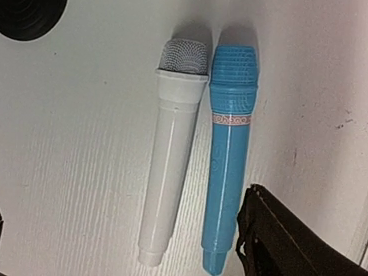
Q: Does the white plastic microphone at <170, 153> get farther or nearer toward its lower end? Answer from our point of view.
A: farther
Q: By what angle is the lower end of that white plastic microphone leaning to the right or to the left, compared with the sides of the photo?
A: 10 degrees left
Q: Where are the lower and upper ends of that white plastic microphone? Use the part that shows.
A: <148, 266> and <186, 39>
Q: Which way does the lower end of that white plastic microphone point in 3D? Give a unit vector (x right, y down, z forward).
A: x=-0.15, y=0.94, z=0.30
